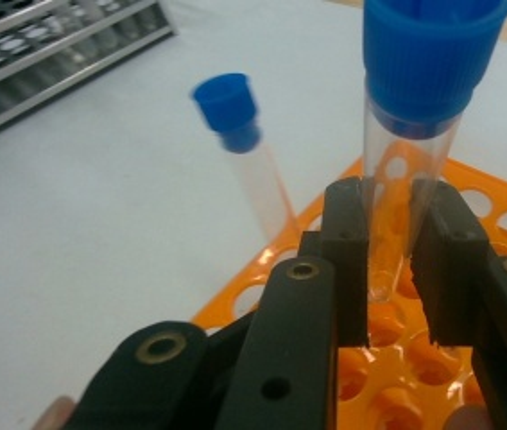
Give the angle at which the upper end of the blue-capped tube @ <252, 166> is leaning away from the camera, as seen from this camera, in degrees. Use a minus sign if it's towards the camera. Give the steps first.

Ends: upper <212, 79>; lower <290, 246>
Axis, lower to upper (right, down, forward): (-0.33, -0.63, -0.71)
Result: -41

